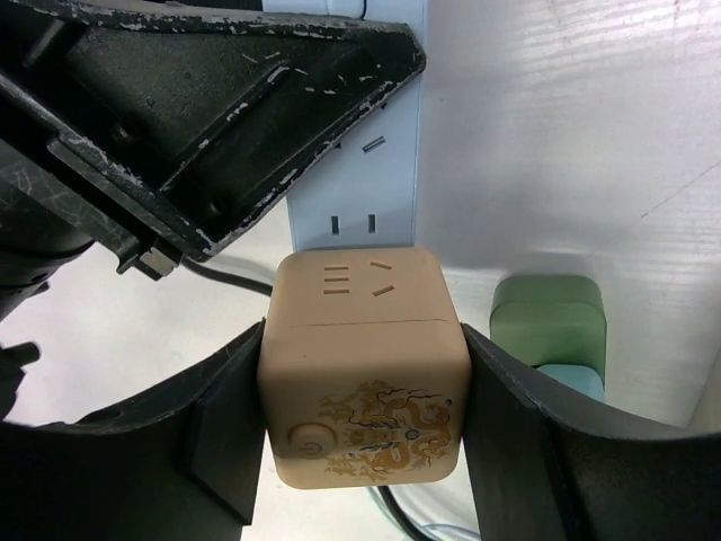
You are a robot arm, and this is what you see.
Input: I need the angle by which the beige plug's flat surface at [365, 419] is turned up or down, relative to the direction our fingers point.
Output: 19° up
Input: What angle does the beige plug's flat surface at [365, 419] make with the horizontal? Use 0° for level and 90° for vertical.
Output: 31°
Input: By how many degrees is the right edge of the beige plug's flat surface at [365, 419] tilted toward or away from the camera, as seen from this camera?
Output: 4° away
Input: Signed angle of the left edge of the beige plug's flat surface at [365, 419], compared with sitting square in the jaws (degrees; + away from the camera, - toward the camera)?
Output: -3
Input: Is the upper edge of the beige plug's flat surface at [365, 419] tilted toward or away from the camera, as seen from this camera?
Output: toward
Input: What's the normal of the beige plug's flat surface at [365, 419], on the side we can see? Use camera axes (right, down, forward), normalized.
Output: [0.04, 0.50, -0.86]
